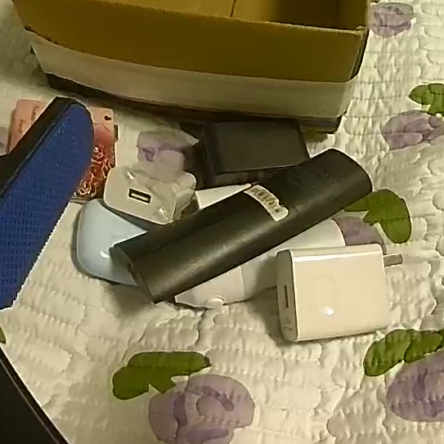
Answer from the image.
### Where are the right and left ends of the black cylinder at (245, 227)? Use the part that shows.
(361, 164) and (125, 280)

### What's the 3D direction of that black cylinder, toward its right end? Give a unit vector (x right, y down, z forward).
x=0.84, y=-0.42, z=0.35

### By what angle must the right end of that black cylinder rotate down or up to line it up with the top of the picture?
turn it down by 26 degrees

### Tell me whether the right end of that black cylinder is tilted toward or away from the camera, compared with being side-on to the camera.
away

